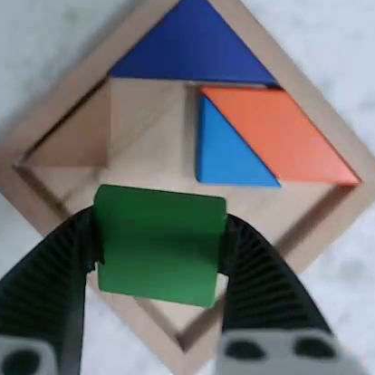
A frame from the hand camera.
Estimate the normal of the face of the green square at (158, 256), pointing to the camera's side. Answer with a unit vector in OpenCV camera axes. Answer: (-0.09, 0.45, -0.89)
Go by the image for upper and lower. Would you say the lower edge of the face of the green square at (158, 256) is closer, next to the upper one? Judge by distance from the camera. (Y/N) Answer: N
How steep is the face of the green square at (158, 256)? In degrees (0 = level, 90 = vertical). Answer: 23°.
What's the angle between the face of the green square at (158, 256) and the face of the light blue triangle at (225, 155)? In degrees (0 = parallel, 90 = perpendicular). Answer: 19°.
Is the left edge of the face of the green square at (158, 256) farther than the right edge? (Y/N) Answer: Y
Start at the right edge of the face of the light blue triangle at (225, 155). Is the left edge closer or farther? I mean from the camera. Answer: Closer.
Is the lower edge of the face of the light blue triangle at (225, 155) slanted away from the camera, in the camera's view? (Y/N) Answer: Y
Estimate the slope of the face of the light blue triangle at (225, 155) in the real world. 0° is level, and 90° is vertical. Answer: 4°.
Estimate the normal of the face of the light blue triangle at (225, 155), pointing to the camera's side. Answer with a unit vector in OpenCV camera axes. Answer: (0.16, 0.25, -0.95)
